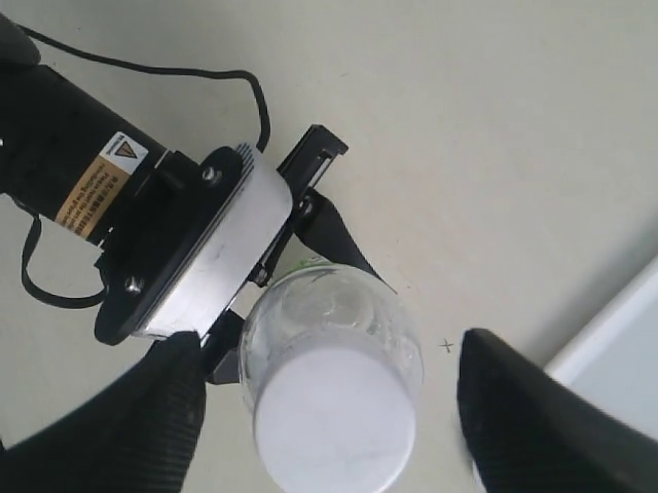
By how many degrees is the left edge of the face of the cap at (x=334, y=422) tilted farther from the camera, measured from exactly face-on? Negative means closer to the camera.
3
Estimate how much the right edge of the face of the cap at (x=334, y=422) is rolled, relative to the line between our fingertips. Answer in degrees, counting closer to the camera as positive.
5
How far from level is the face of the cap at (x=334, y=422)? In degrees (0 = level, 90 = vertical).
5°
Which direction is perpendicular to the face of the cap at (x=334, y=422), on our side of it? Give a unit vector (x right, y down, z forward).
[-0.06, -0.08, -1.00]
